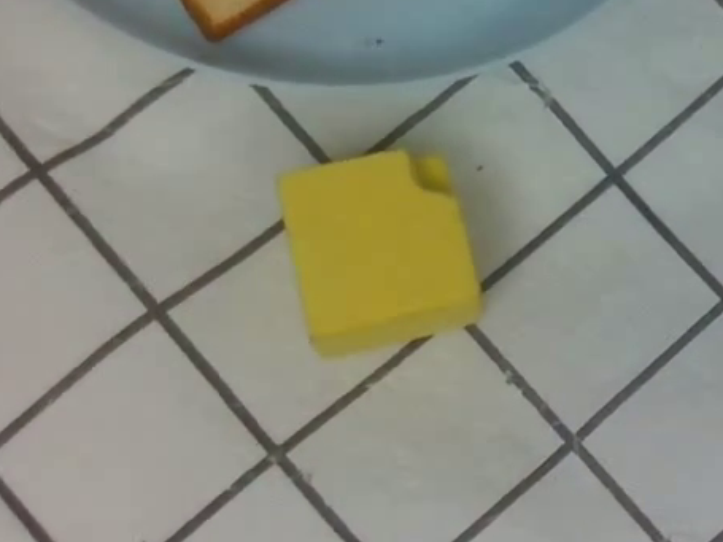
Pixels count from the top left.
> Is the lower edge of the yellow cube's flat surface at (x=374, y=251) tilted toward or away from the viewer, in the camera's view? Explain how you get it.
Normal (right, down, forward): [-0.05, -0.13, -0.99]
Result: Toward
